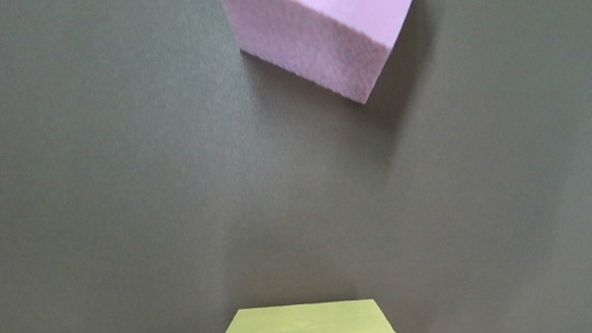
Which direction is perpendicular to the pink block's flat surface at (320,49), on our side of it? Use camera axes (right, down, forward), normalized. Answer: x=-0.39, y=0.91, z=-0.16
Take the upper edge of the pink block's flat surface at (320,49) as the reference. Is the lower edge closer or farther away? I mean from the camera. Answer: farther away
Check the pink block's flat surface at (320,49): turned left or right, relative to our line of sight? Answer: left
